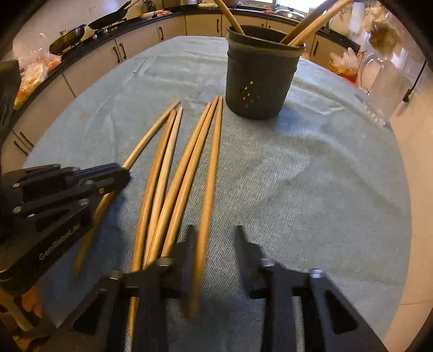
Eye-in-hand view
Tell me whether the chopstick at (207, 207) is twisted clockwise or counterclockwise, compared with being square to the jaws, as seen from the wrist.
CW
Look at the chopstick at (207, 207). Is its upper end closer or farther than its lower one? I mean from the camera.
Farther
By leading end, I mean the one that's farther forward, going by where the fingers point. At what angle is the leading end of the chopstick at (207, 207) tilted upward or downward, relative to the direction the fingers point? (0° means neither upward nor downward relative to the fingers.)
50 degrees up
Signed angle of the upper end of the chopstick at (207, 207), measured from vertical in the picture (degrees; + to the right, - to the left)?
8
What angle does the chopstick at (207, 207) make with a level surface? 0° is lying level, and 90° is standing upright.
0 degrees
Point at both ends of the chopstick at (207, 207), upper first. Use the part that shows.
(222, 96) and (193, 317)
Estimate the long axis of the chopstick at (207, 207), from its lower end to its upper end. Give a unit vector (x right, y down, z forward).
(0.11, -0.87, 0.48)
